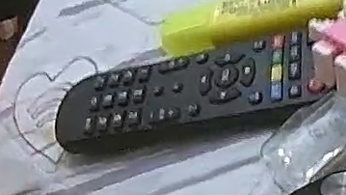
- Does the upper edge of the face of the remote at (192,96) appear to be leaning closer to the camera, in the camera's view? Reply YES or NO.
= NO
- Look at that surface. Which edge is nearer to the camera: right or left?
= right
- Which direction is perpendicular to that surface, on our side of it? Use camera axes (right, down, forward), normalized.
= [-0.48, -0.61, -0.63]
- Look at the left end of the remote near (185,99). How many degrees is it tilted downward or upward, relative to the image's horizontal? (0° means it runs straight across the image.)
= down by 12 degrees
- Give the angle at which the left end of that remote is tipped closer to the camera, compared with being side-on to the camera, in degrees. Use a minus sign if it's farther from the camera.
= -28
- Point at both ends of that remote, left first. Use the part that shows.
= (52,125) and (319,68)
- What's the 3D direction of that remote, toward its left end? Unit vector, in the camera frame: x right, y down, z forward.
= [-0.86, 0.20, 0.47]
